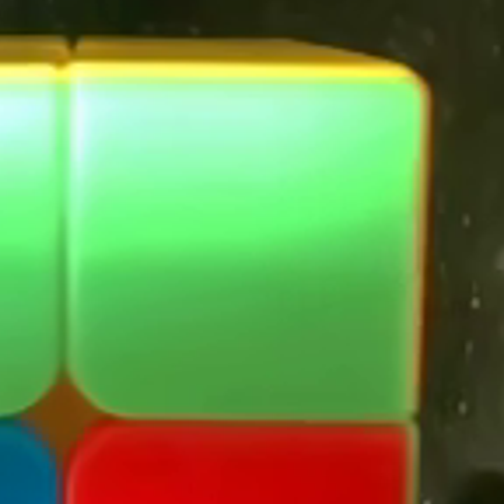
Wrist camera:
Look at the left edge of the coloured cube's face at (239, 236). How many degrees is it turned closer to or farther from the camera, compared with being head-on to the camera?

8° closer to the camera

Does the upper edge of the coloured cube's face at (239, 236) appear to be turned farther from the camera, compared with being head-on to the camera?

No

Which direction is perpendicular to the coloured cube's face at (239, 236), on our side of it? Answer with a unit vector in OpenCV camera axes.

x=0.14, y=0.21, z=-0.97

